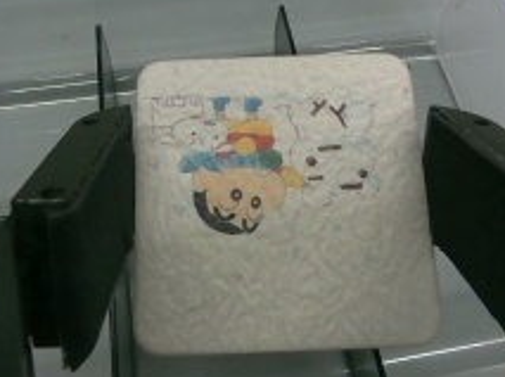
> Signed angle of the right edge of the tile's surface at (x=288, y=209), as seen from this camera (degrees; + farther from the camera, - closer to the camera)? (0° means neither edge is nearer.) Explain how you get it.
Normal (right, down, forward): (0.02, -0.09, -1.00)
Result: 5
